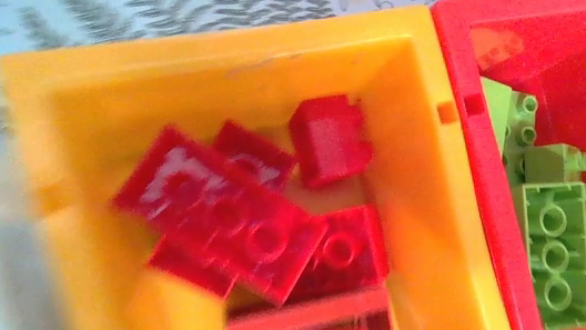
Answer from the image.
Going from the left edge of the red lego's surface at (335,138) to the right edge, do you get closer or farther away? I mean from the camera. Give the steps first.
Normal (right, down, forward): (0.17, -0.14, -0.98)
Result: Farther away.

